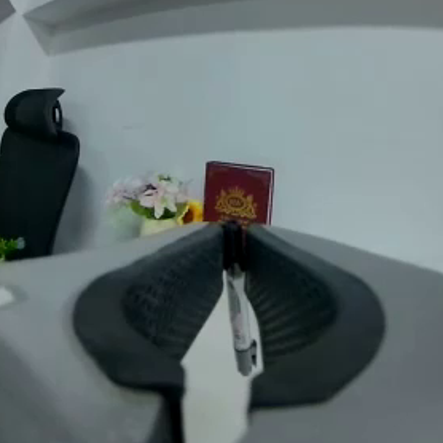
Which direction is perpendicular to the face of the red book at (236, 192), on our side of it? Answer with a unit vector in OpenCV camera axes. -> [-0.44, 0.30, -0.84]
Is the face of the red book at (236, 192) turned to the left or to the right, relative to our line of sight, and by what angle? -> left by 23°
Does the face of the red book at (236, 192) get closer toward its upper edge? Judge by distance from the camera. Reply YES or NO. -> YES
